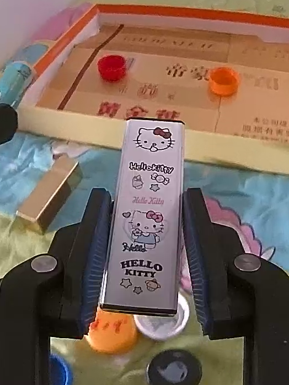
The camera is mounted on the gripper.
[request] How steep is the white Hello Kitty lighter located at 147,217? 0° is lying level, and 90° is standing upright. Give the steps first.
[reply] Ends: upper 154,119; lower 139,314
Axis, lower to upper (right, down, forward): (0.08, -0.90, 0.43)
Up: (-0.06, -0.60, -0.80)
Result: 11 degrees.
